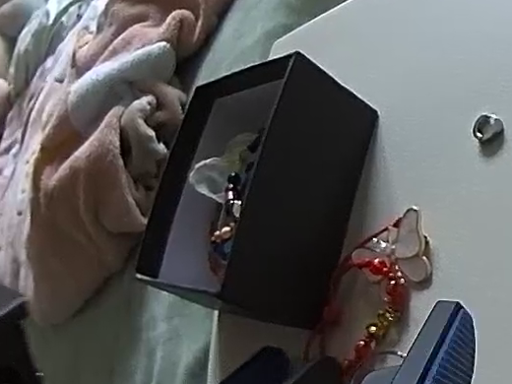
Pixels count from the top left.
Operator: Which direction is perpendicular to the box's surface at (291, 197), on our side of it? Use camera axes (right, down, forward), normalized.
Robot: [0.54, -0.05, -0.84]
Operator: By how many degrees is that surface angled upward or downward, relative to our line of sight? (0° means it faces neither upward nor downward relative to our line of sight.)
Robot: Up by 3°
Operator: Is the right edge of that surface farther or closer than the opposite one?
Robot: Farther
